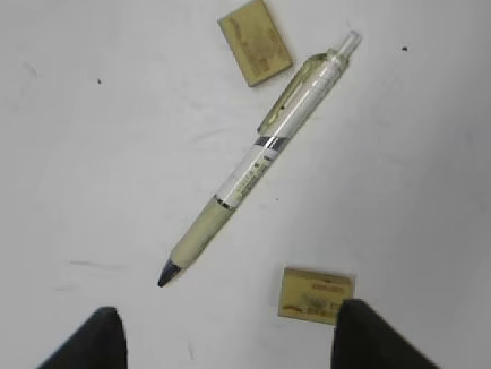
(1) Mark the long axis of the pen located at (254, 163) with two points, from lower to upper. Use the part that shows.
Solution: (161, 287) and (353, 29)
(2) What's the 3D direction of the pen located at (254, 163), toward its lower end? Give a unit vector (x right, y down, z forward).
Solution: x=-0.59, y=0.79, z=0.14
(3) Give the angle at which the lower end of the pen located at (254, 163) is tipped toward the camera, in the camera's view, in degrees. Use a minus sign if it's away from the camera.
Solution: -6
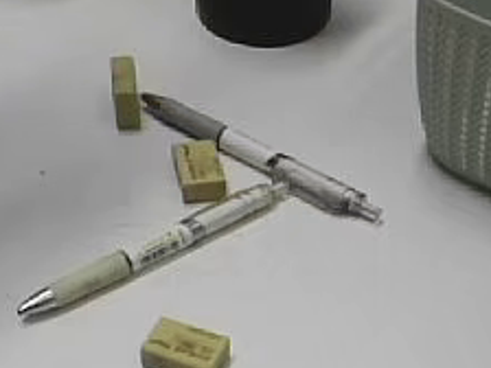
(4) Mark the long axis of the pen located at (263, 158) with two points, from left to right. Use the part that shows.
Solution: (142, 95) and (380, 219)
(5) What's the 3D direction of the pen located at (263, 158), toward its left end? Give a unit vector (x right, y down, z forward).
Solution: x=-0.78, y=-0.40, z=0.49
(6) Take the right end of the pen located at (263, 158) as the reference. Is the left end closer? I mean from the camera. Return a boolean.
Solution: False
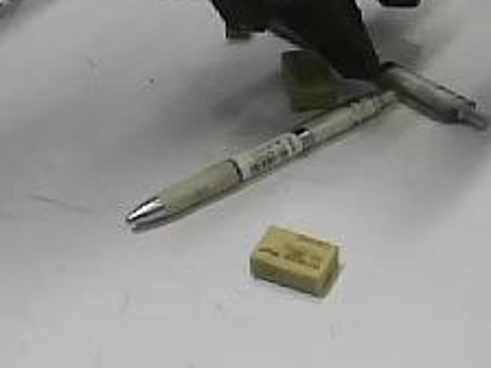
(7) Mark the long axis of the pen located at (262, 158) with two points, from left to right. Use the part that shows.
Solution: (127, 224) and (394, 94)
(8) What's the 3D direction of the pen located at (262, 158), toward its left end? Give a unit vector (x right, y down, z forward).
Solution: x=-0.83, y=0.42, z=-0.36
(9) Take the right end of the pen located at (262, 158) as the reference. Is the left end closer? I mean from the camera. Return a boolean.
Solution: True
